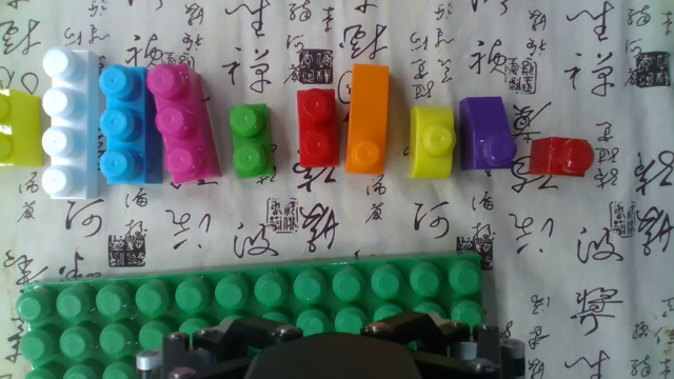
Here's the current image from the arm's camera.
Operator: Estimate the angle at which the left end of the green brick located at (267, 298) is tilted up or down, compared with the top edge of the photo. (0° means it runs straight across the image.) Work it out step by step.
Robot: Ends: left (16, 325); right (482, 275)
Result: Down by 6°.
